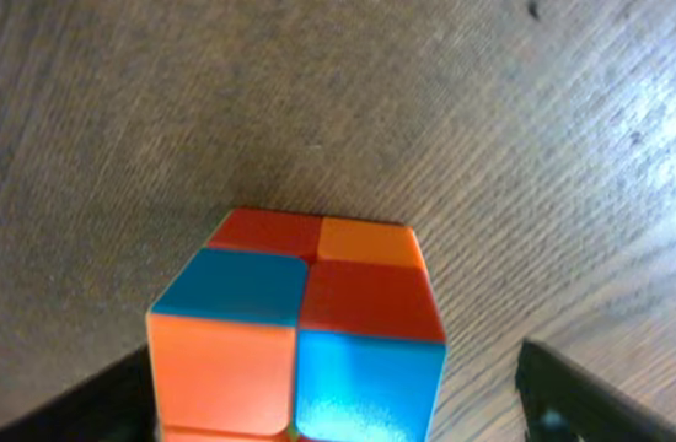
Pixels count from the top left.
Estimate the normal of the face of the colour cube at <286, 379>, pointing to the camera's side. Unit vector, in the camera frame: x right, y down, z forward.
(-0.04, 0.37, -0.93)

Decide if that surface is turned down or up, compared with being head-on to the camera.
Down.

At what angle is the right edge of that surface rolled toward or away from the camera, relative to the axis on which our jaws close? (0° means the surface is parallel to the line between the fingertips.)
3 degrees toward.

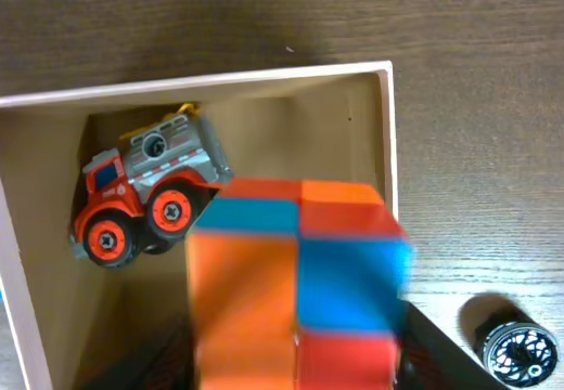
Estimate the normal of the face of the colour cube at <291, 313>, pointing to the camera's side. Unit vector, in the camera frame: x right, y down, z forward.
(-0.04, 0.14, -0.99)

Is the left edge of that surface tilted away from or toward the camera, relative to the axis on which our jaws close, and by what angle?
1 degree away.

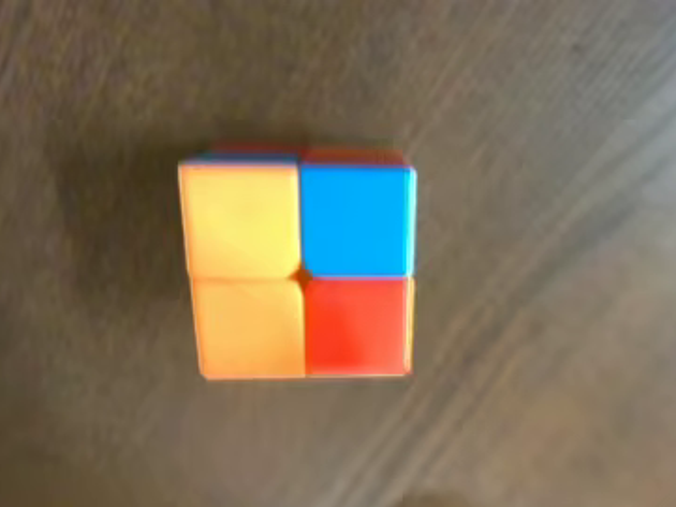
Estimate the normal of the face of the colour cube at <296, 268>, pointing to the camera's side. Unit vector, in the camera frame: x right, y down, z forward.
(0.01, 0.24, -0.97)

